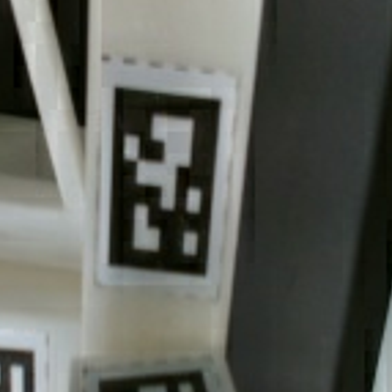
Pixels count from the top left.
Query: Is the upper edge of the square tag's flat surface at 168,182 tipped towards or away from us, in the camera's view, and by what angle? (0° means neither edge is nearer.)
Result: towards us by 14°
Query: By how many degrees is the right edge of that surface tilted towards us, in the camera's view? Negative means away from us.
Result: -5
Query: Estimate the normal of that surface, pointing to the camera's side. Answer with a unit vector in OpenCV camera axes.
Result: (0.14, 0.25, -0.96)
